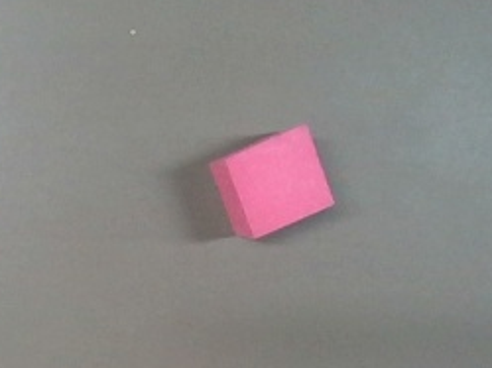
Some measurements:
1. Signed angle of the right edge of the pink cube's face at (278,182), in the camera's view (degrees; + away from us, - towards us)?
14
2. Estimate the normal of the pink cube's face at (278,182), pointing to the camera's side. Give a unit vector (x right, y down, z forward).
x=0.20, y=-0.03, z=-0.98
